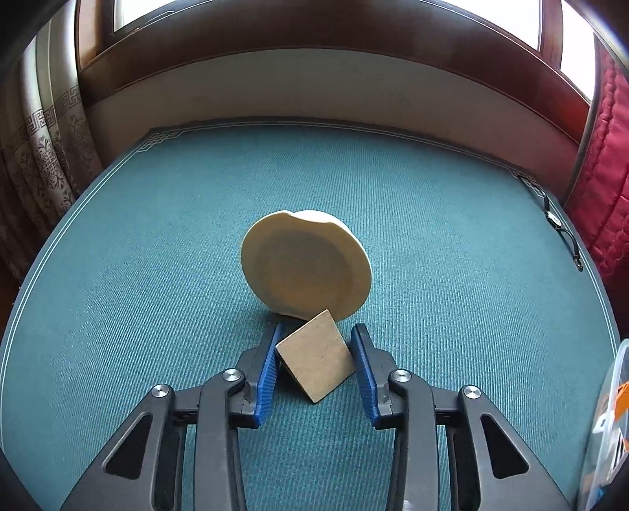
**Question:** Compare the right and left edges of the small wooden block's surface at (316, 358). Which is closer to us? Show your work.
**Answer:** Normal (right, down, forward): [0.42, -0.09, -0.90]
Result: The left edge.

